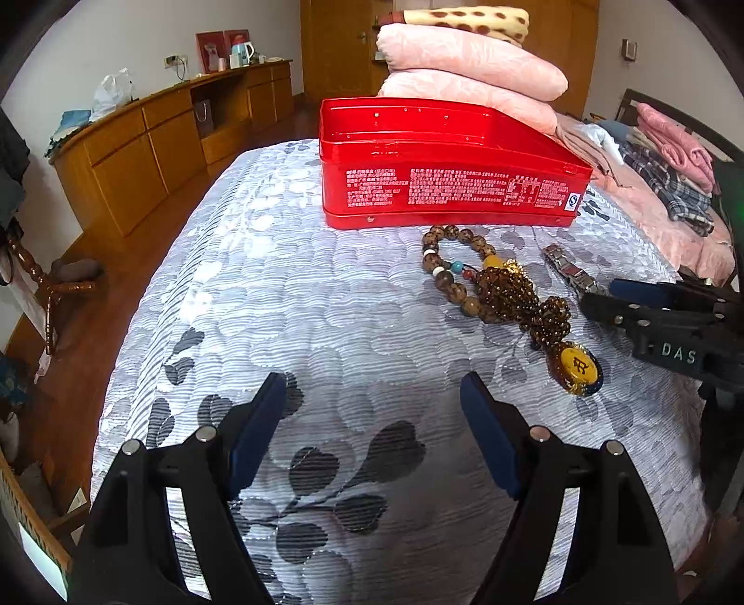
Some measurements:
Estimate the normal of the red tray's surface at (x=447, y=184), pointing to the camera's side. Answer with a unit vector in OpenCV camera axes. [0.14, 0.75, -0.65]
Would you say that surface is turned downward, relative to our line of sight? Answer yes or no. yes
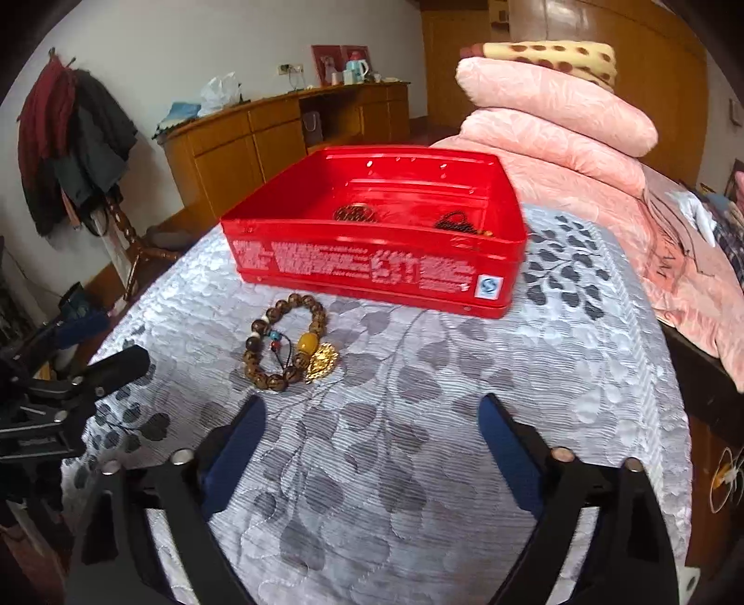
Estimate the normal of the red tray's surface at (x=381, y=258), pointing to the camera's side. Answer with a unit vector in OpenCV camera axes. [-0.28, 0.68, -0.68]
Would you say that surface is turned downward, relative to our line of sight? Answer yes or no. yes
